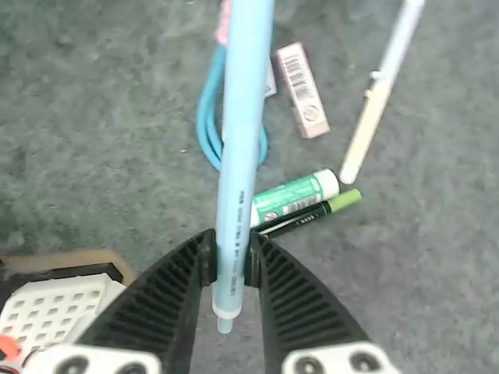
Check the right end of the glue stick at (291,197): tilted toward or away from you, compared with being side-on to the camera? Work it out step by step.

Ends: right (337,179); left (247,216)
Axis, left to right (right, down, forward): [0.92, -0.36, 0.18]
Result: away

